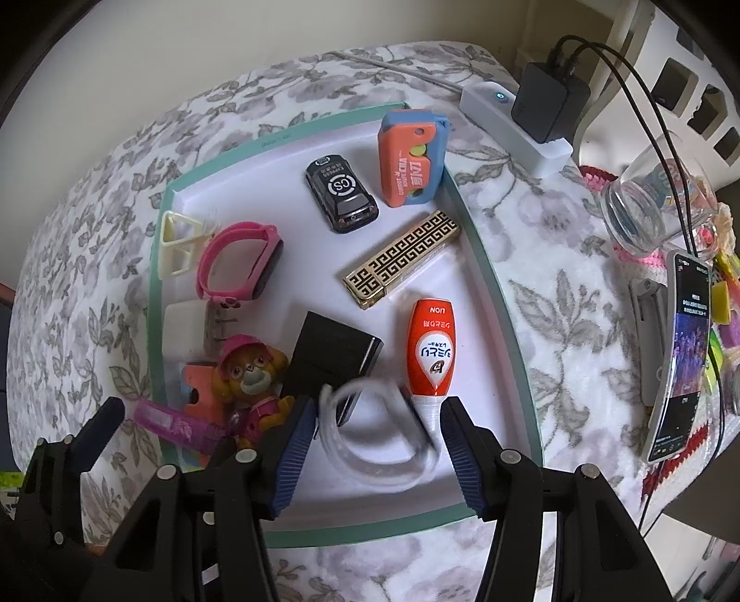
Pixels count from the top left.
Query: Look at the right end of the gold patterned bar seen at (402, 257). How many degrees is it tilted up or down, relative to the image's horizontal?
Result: up by 37 degrees
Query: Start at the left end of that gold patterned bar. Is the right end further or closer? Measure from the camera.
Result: further
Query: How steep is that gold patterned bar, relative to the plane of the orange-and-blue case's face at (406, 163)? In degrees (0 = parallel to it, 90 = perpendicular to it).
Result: 30 degrees
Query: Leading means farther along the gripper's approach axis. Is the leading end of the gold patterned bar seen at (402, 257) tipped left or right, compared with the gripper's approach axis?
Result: right
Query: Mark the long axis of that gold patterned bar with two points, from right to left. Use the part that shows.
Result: (452, 219) and (352, 296)
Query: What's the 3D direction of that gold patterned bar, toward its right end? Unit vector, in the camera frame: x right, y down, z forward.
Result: [0.77, -0.62, 0.15]
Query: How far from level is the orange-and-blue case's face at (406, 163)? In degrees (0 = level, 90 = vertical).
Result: 83 degrees
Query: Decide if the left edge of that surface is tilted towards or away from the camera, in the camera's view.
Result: towards
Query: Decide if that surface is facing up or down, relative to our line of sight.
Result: down
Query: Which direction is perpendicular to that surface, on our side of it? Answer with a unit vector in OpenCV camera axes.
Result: [0.16, 0.89, -0.43]
